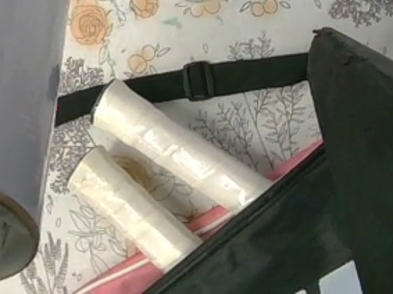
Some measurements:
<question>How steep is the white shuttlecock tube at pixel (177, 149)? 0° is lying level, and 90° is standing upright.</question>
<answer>3°</answer>
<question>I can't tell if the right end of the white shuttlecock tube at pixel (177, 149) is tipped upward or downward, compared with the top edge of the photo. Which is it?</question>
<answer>down</answer>
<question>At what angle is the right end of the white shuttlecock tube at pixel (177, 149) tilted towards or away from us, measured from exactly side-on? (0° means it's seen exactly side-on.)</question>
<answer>towards by 6°</answer>
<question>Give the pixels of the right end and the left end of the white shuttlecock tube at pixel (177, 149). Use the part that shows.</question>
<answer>(258, 204) and (100, 97)</answer>
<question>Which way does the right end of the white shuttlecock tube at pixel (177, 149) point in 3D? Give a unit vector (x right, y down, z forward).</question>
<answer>x=0.84, y=0.54, z=-0.08</answer>
